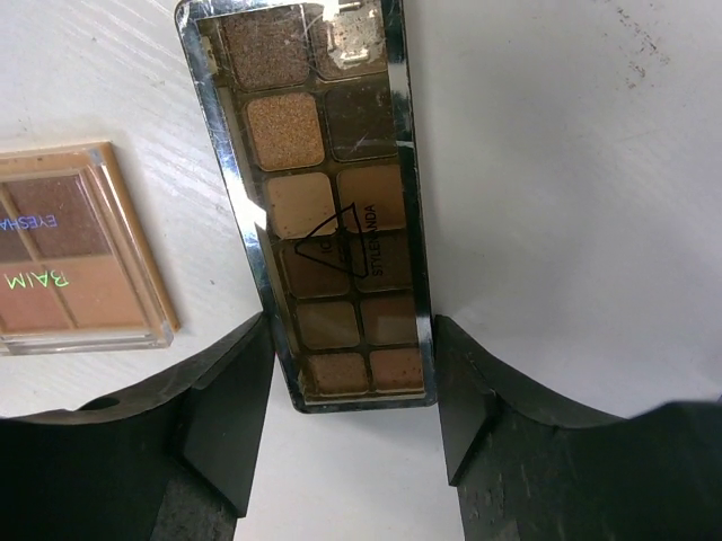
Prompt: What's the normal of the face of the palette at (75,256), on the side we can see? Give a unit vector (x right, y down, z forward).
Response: [-0.04, 0.50, -0.86]

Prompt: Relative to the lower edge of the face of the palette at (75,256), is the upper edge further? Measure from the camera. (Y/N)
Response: N

